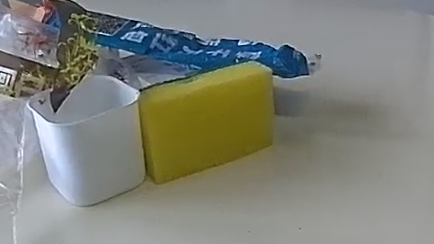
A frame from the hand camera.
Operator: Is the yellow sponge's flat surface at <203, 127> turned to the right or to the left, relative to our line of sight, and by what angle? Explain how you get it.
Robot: Normal (right, down, forward): [0.45, 0.26, -0.86]
Result: 26° right.
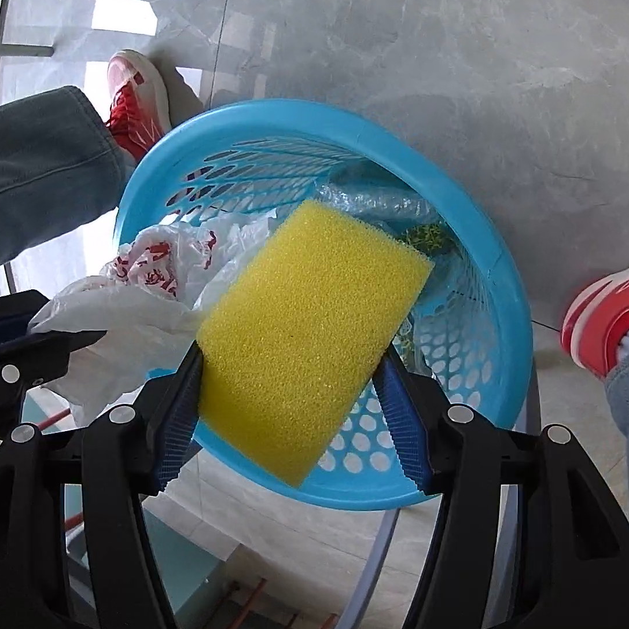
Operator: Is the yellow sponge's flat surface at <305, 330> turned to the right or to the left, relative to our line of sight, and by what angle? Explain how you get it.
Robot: Normal (right, down, forward): [-0.03, -0.33, -0.94]
Result: 3° left.
